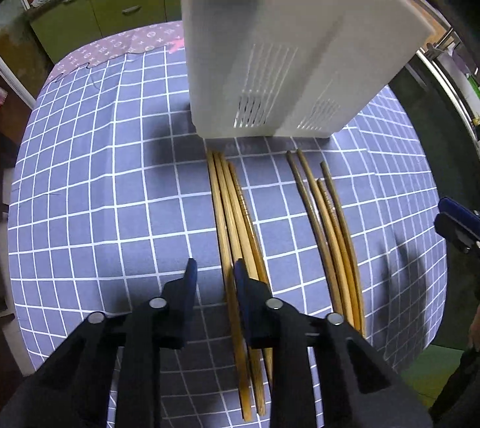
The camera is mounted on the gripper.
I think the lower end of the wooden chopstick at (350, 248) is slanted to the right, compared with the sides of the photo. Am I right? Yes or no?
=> Yes.
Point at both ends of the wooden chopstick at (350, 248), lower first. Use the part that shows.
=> (363, 337) and (320, 162)
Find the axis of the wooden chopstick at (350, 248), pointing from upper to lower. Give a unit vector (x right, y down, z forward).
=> (0.28, 0.94, -0.18)
